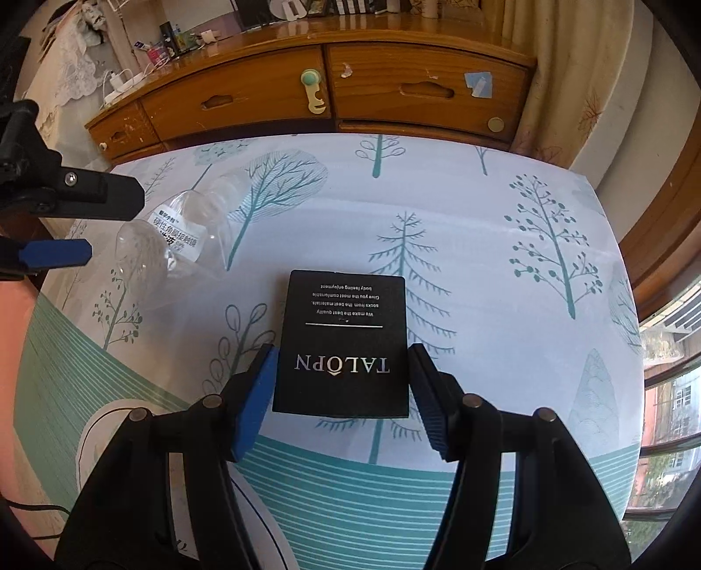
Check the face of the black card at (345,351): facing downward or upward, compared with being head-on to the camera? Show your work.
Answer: Normal (right, down, forward): (0.00, -0.47, -0.88)
Result: Upward
